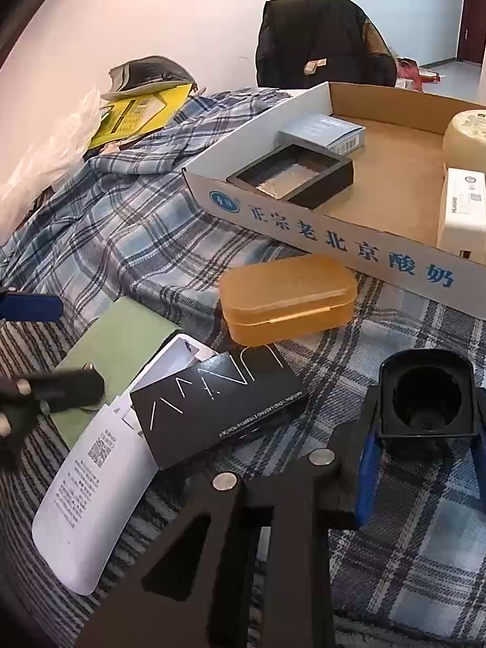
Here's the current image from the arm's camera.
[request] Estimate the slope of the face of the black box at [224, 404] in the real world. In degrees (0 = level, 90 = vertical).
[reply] 23 degrees
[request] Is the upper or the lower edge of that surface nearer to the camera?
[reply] Lower
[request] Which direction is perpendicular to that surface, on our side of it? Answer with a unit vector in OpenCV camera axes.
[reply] [-0.01, -0.65, -0.76]
